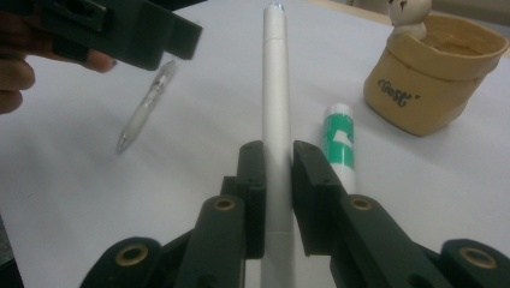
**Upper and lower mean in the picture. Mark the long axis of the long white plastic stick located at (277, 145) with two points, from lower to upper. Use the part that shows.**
(281, 287) and (273, 4)

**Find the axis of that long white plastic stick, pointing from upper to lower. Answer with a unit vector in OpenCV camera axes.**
(-0.01, 0.91, -0.41)

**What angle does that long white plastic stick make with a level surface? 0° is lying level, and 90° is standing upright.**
20 degrees

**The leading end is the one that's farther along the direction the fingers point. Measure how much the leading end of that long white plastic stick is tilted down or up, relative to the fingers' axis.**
up by 48 degrees

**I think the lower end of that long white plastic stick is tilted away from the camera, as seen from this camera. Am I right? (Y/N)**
N

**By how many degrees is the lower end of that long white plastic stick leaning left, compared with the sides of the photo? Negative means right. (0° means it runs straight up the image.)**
-1

